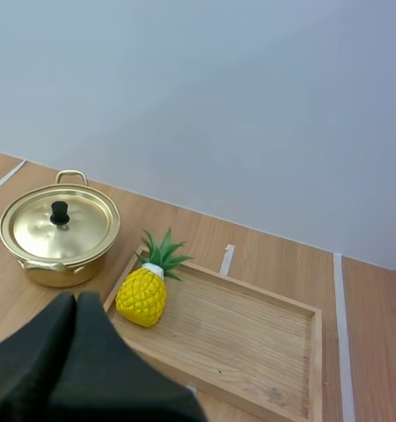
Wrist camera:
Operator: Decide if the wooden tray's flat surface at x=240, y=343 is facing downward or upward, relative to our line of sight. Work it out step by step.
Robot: Normal (right, down, forward): x=0.18, y=-0.76, z=-0.62
Result: up
